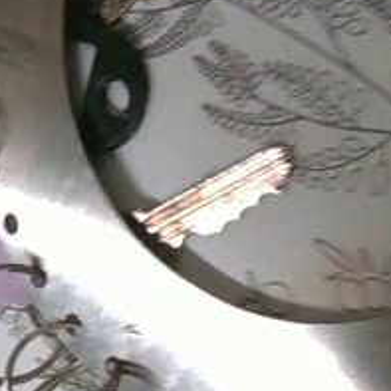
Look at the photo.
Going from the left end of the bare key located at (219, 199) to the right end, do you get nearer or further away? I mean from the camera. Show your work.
Ends: right (293, 159); left (145, 238)
Axis, left to right (right, down, forward): [0.77, -0.42, -0.47]
Result: Nearer.
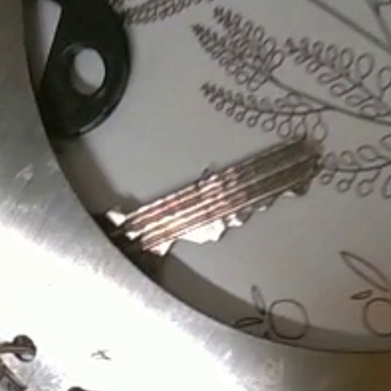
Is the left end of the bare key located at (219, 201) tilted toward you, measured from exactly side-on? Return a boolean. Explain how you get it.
Ends: left (117, 248); right (322, 152)
Axis, right to left (right, down, forward): [-0.86, 0.41, 0.30]
Result: False
